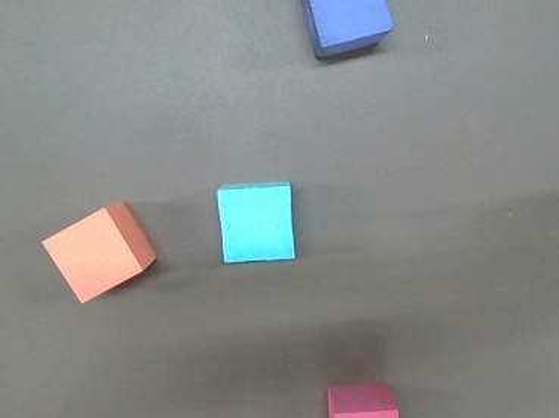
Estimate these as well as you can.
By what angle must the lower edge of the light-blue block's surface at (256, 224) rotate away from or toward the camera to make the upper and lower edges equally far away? Turn it toward the camera by 6 deg
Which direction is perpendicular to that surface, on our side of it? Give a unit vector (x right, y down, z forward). x=0.02, y=0.07, z=-1.00
